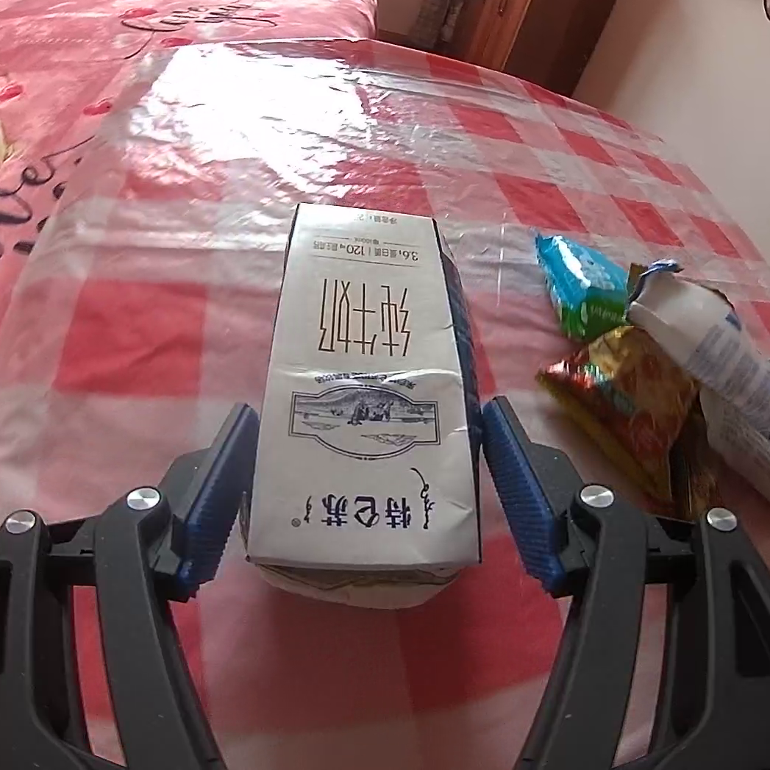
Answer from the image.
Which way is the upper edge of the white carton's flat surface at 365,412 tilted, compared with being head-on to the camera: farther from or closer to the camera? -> Farther.
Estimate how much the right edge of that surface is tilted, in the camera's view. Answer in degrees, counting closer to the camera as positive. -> -6
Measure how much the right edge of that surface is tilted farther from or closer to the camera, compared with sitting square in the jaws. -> Farther by 5 degrees.
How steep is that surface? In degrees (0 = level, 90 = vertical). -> 6 degrees.
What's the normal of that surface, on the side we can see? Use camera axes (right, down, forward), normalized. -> (0.12, -0.53, -0.84)
